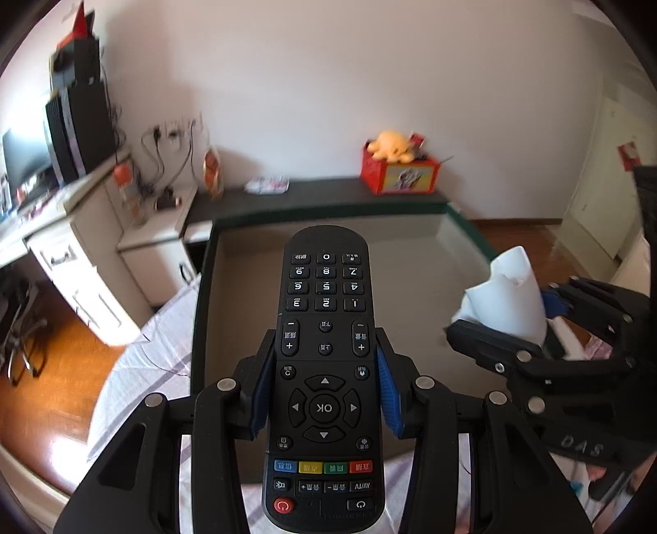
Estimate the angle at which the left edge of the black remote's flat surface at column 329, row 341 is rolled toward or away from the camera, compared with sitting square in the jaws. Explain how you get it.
Normal (right, down, forward): [0.04, -0.63, -0.77]
Line between the fingertips: [1.00, 0.01, 0.04]
Result: 0 degrees
